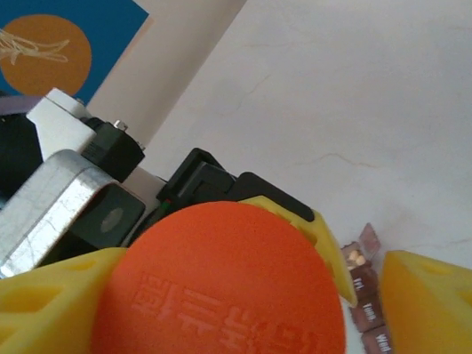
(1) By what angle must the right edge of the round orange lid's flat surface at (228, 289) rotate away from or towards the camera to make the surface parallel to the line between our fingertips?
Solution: turn it 5° away from the camera
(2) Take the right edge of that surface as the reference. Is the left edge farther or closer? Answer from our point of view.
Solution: farther
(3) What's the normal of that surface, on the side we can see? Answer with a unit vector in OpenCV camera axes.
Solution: x=-0.14, y=-0.40, z=-0.90
